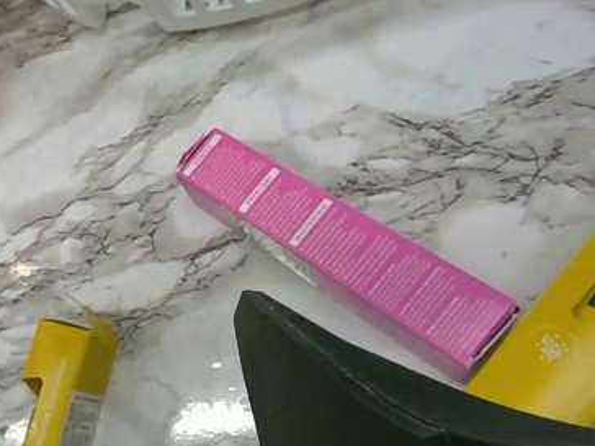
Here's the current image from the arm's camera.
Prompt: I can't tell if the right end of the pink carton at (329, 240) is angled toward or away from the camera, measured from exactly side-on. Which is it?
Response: toward

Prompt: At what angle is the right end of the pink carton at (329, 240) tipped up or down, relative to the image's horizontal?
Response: down by 33 deg

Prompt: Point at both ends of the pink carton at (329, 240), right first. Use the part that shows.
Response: (492, 346) and (188, 150)

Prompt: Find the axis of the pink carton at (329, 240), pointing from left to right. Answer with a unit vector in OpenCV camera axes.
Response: (0.77, 0.53, -0.35)

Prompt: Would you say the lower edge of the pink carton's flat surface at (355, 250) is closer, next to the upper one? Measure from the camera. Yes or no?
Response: yes

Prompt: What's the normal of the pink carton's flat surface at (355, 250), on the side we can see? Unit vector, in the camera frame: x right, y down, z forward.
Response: (-0.16, -0.37, -0.91)

